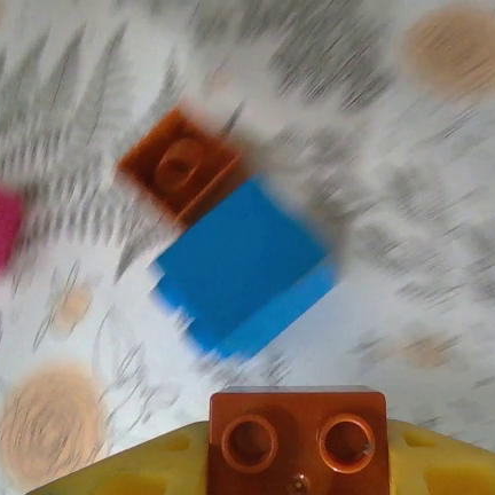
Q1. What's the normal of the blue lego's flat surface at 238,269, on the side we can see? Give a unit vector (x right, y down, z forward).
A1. (-0.24, -0.35, -0.91)

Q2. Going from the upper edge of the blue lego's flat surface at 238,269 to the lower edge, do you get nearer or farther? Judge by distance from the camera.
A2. Nearer

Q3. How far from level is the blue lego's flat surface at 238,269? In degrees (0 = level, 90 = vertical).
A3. 0 degrees

